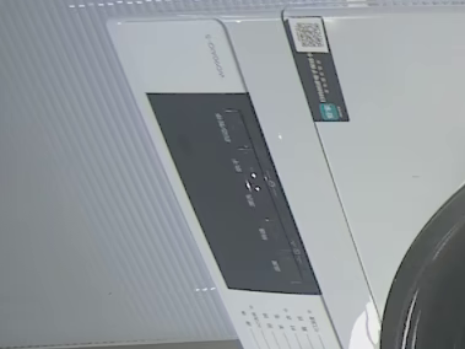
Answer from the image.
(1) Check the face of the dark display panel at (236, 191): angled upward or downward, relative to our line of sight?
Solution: Downward.
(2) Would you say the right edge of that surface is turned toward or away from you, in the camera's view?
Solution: Toward me.
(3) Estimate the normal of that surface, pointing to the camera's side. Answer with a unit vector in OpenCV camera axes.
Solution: (-0.59, 0.36, -0.73)
